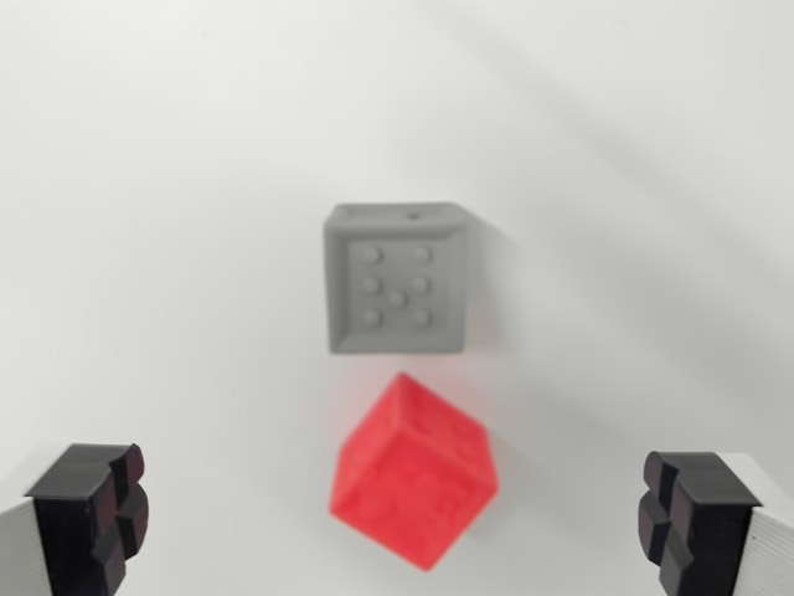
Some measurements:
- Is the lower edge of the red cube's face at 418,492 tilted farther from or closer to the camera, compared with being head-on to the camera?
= farther
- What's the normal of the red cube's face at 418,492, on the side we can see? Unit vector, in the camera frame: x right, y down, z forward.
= [0.00, 0.17, -0.99]
